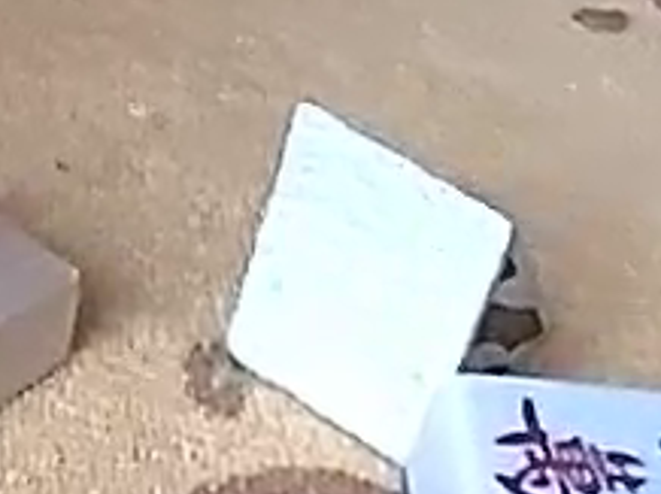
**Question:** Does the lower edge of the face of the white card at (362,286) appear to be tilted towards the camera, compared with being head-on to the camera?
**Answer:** no

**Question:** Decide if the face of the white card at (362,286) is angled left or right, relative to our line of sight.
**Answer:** left

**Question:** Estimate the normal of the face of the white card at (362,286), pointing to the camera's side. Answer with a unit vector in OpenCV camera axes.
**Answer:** x=-0.52, y=0.45, z=-0.72

